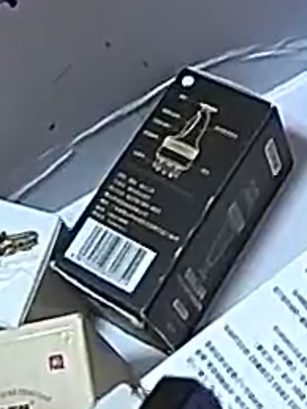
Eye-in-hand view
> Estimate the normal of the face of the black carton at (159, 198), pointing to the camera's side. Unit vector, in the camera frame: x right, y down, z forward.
[-0.28, -0.45, -0.85]
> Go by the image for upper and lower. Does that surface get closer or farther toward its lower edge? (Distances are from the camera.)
Closer
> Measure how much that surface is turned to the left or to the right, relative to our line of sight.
To the left by 18°
